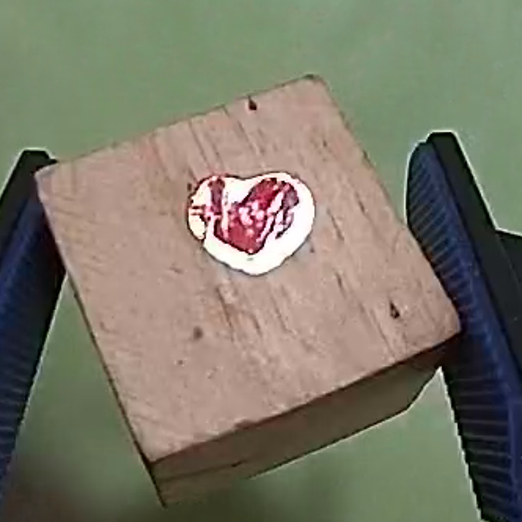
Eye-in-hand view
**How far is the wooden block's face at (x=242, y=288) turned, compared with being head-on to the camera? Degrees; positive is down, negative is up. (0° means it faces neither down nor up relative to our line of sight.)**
-28

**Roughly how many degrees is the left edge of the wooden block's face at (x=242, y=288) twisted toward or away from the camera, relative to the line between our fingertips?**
1 degree toward

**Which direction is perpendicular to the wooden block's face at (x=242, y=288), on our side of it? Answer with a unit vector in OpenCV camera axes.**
(0.04, -0.50, -0.87)

